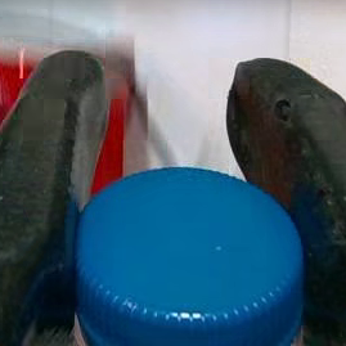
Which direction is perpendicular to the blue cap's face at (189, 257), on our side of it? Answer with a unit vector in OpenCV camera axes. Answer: x=0.04, y=-0.72, z=-0.69
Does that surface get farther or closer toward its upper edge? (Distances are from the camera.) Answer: farther
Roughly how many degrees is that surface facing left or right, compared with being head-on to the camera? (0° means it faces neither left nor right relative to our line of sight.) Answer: 4° right
